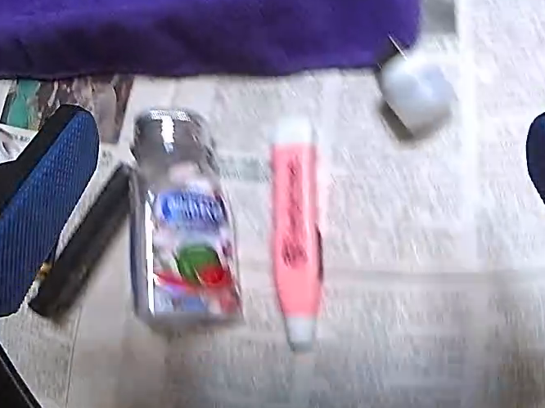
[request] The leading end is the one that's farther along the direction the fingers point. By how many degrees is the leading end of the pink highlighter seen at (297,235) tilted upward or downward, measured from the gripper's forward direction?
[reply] 38 degrees upward
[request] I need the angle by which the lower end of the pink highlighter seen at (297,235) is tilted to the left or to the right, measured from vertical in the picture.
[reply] 2 degrees to the right
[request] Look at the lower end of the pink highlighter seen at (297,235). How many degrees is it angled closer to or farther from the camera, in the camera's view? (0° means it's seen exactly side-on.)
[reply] 7 degrees closer to the camera
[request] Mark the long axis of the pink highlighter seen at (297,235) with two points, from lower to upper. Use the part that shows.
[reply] (302,351) and (293,118)
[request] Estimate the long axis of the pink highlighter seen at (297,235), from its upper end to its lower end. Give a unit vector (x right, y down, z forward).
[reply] x=0.01, y=0.99, z=-0.17
